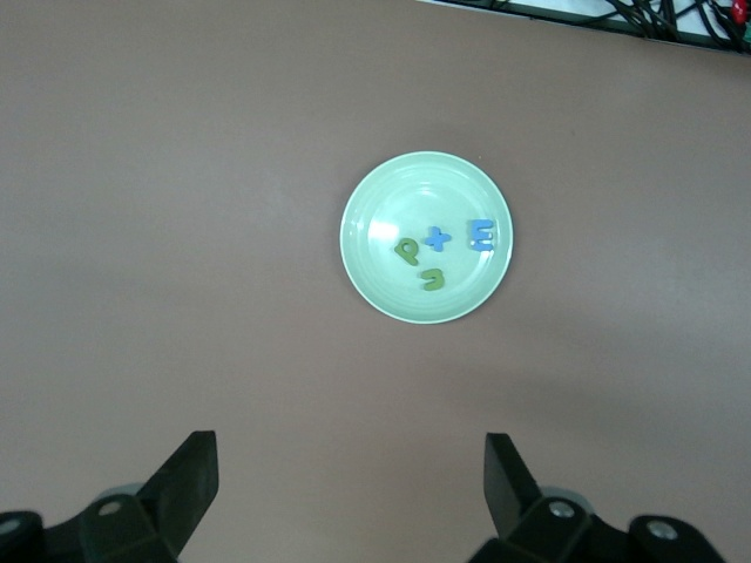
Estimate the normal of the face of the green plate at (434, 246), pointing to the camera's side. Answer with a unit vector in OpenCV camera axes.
(-0.13, 0.05, -0.99)

